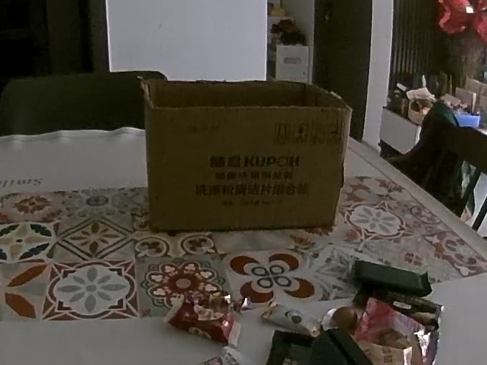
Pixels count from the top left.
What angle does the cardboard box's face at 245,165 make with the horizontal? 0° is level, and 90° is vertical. 88°
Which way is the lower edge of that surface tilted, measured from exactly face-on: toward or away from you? Away from me
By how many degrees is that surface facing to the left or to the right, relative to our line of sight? 12° to the right
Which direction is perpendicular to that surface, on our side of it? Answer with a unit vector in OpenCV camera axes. [0.19, 0.42, -0.88]
